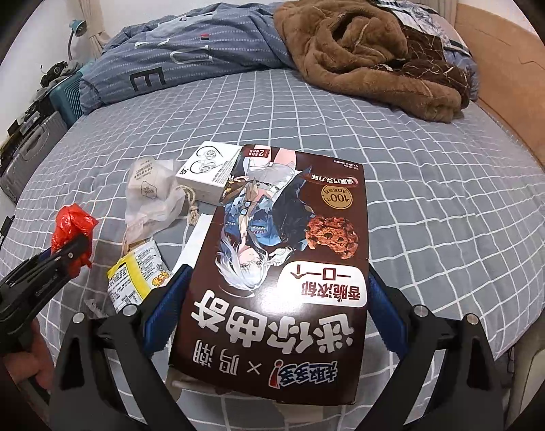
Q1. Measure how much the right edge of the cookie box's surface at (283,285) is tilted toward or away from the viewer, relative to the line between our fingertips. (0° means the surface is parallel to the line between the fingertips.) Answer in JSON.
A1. {"direction": "none", "degrees": 0}

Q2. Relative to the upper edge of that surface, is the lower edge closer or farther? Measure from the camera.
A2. Closer.

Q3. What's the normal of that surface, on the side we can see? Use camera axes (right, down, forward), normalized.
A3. [-0.02, -0.51, -0.86]

